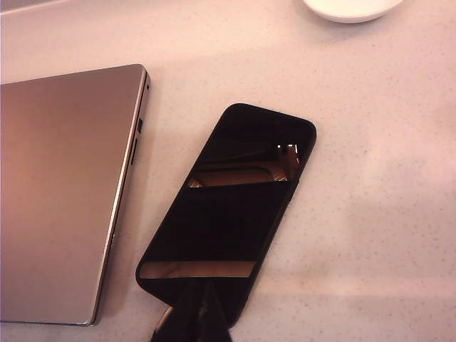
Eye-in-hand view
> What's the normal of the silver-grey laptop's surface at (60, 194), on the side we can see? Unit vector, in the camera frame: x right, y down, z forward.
x=-0.23, y=-0.45, z=-0.86
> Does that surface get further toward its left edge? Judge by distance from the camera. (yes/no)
yes
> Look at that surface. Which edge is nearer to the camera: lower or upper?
lower
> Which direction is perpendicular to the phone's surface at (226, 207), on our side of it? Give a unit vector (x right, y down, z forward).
x=-0.23, y=-0.43, z=-0.87
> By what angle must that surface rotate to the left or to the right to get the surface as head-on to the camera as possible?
turn it right by 14°
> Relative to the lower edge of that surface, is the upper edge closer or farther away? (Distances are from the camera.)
farther away
